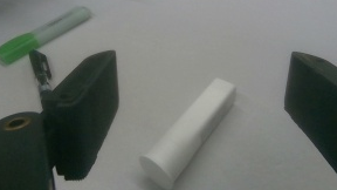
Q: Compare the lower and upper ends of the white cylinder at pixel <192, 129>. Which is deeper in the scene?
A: The upper end
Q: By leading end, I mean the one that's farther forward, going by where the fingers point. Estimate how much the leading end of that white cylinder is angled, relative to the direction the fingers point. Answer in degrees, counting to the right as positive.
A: 38
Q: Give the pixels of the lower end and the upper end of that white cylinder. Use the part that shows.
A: <149, 179> and <230, 82>
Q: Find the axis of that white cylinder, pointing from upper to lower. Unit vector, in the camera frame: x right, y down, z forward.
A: (-0.62, 0.58, -0.53)
